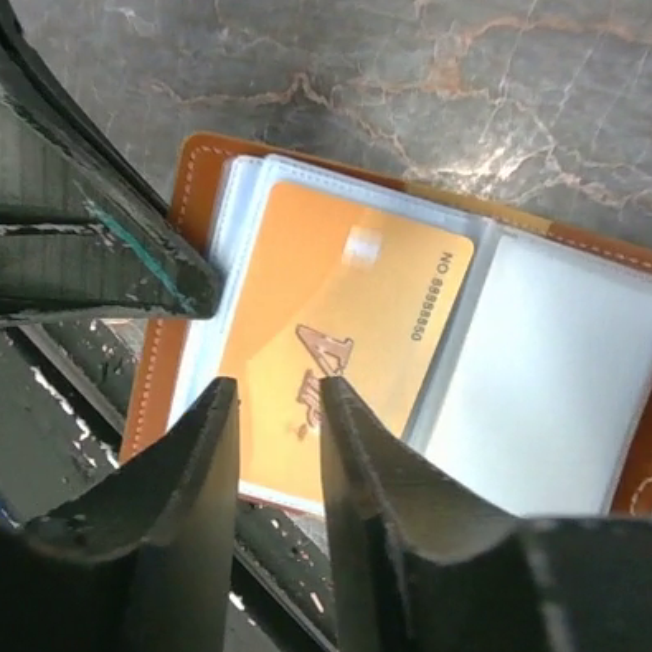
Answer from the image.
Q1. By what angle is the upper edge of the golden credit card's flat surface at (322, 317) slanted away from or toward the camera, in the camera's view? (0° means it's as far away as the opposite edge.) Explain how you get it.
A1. Normal (right, down, forward): (-0.07, 0.24, -0.97)
Result: Toward by 13°

